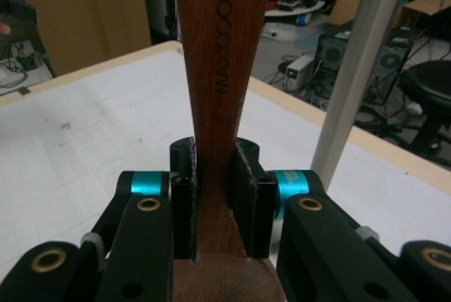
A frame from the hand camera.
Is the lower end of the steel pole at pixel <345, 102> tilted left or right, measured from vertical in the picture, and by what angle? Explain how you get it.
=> Ends: lower <317, 187>; upper <379, 0>
Result: left by 18 degrees
